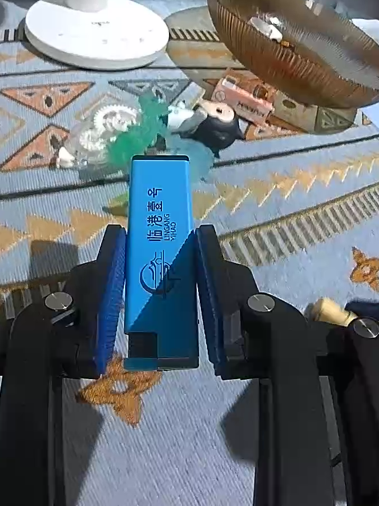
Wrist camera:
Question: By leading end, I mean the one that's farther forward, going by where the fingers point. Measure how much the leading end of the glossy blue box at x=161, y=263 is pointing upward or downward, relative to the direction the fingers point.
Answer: upward by 36°

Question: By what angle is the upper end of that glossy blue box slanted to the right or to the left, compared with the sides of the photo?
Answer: 0°

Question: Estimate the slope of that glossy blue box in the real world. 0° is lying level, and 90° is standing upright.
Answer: 7°

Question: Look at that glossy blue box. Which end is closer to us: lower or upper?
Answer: the lower end

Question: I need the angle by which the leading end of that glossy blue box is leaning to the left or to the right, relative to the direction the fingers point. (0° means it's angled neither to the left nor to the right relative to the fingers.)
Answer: to the right by 1°

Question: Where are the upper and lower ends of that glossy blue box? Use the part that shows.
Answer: x=161, y=155 and x=160, y=369

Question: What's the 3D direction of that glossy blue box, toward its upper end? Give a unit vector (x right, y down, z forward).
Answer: [-0.04, -0.93, 0.35]

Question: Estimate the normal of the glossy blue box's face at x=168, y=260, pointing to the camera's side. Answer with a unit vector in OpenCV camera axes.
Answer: [0.13, -0.38, -0.92]

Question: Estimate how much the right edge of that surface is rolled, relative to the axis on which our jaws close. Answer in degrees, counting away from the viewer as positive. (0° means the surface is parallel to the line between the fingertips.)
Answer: 2

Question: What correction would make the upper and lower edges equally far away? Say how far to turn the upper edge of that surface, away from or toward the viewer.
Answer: turn it toward the viewer by 21°

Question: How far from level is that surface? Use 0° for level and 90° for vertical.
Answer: 12°

